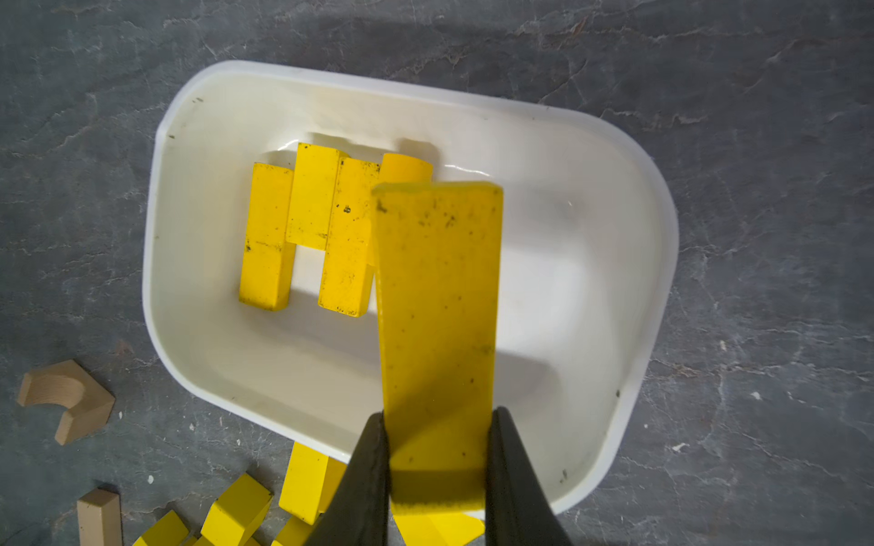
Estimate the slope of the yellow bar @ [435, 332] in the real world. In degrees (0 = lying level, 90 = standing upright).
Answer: 7°
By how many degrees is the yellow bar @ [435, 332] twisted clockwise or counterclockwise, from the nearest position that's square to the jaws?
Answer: 2° counterclockwise
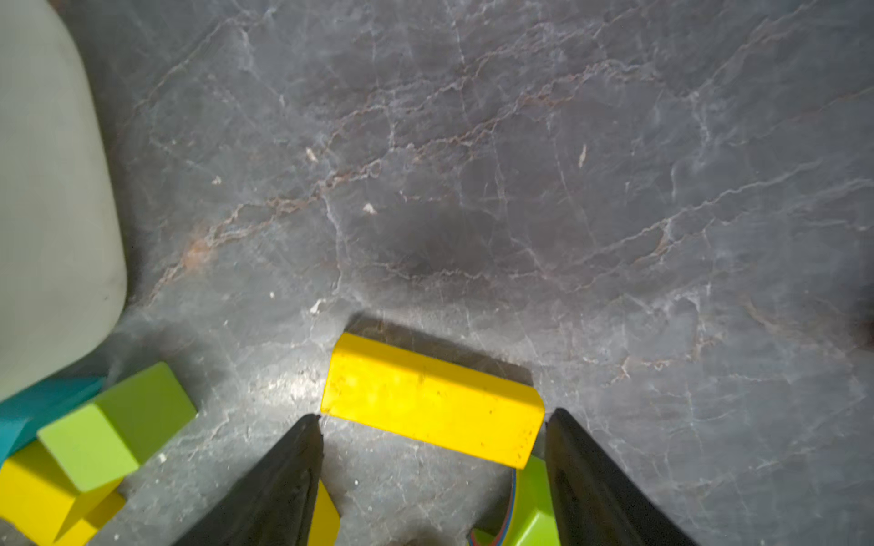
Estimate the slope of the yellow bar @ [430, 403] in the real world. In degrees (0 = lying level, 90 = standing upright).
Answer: 1°
